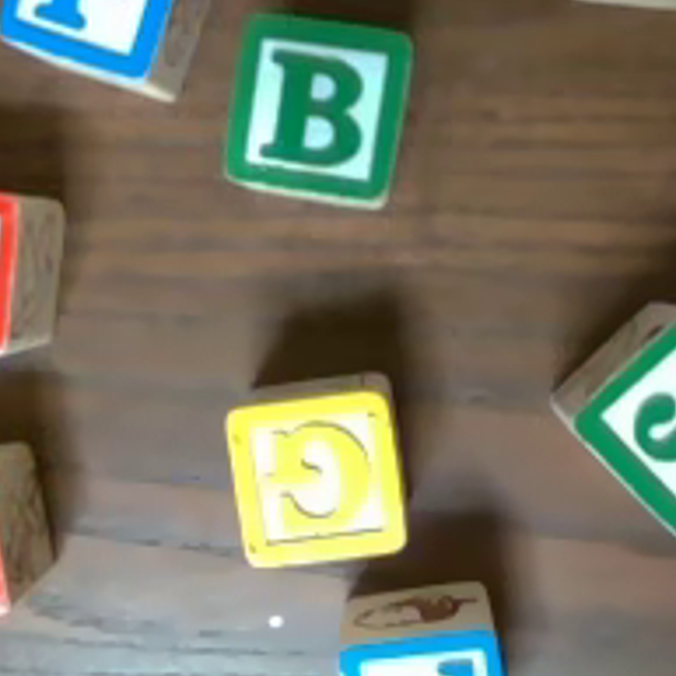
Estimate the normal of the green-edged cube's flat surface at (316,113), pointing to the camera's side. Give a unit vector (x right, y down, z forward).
x=-0.07, y=0.09, z=-0.99
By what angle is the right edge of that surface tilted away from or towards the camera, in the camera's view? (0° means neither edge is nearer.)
towards the camera by 5°
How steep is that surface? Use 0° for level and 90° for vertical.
1°
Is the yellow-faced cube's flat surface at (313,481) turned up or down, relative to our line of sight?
down
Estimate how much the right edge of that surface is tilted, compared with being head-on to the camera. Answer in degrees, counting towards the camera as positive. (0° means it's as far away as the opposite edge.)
5
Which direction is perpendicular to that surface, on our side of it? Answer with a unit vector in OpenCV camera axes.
x=-0.06, y=0.08, z=-0.99
